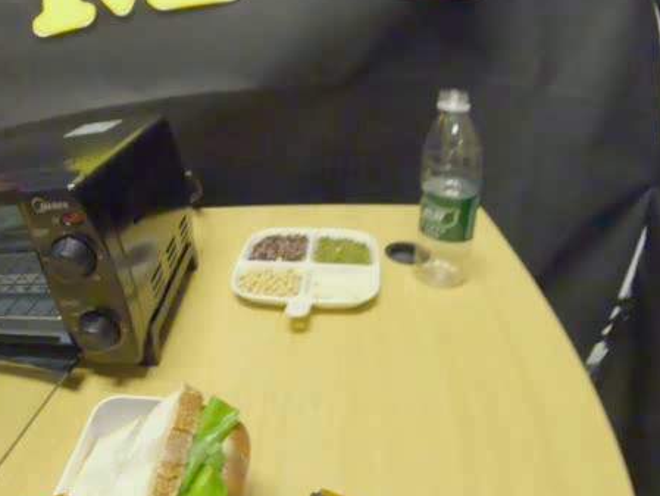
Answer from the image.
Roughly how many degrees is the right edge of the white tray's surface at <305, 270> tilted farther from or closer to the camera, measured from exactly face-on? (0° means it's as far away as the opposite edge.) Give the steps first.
Normal (right, down, forward): x=-0.02, y=-0.82, z=-0.58
Result: Closer by 4 deg
